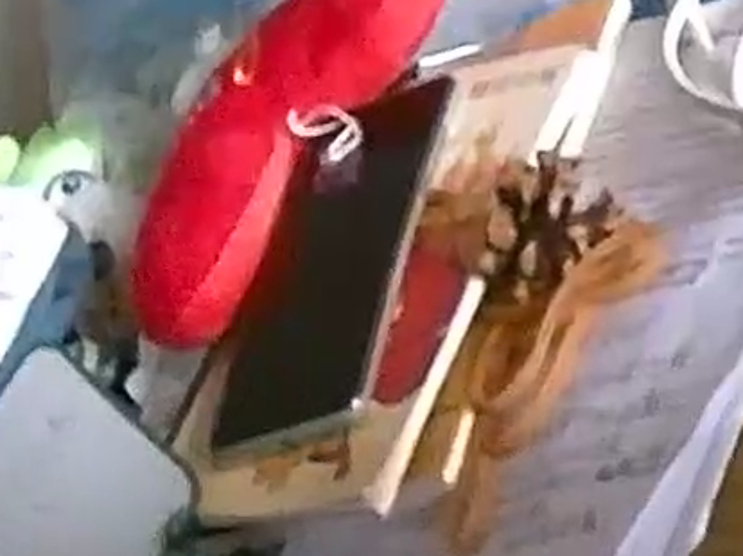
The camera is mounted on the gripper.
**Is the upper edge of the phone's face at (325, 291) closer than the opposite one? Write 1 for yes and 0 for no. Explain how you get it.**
Normal (right, down, forward): [-0.56, -0.63, -0.54]
Result: 0

